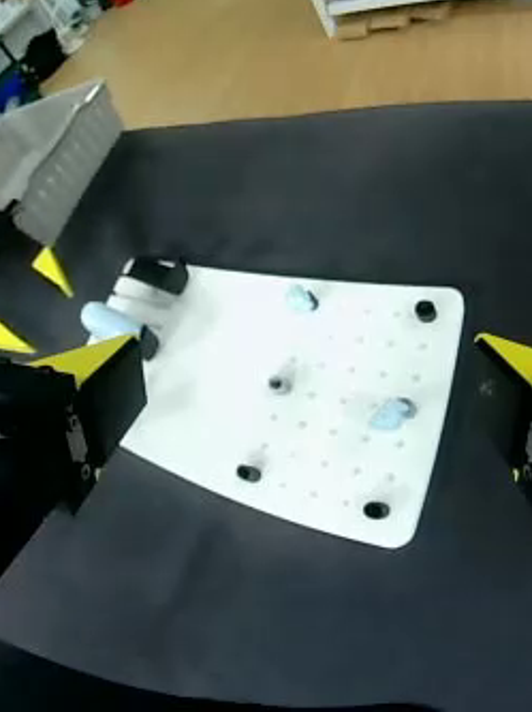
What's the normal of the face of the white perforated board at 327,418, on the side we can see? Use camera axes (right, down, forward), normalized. x=-0.44, y=-0.35, z=-0.83
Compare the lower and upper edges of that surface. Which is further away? Upper.
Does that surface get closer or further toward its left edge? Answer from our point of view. Further.
